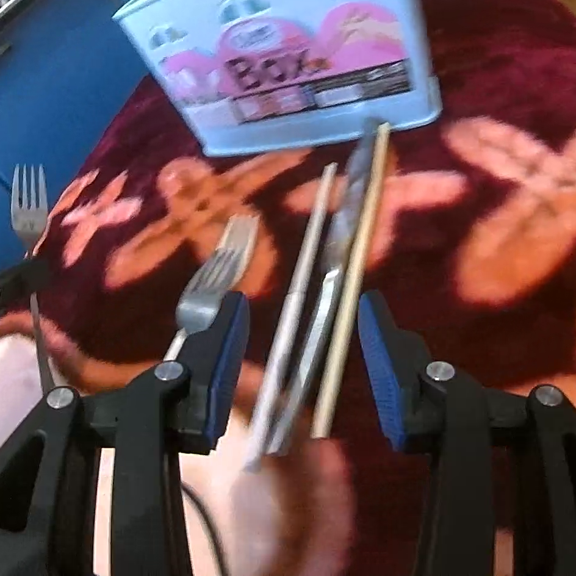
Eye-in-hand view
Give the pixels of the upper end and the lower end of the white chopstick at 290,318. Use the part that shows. 332,162 and 246,470
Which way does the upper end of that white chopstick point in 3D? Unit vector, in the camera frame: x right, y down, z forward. (0.25, -0.88, 0.39)
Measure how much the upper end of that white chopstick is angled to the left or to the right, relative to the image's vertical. to the right by 15°
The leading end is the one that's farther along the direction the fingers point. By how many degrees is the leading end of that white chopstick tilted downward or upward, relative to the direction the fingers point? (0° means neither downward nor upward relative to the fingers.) upward by 38°
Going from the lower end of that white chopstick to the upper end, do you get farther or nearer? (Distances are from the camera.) farther
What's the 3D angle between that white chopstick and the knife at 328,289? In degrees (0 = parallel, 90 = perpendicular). 2°
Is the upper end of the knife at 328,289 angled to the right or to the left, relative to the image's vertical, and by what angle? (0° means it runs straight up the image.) to the right by 15°
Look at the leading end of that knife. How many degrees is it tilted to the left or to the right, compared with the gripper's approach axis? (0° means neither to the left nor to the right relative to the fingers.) to the right by 20°
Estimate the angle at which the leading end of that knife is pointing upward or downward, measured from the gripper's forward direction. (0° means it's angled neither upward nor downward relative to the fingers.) upward by 38°
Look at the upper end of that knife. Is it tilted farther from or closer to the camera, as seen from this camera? farther from the camera
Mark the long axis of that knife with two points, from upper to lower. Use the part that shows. 371,117 and 279,457
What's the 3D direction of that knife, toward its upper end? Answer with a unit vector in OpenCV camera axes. (0.29, -0.88, 0.39)
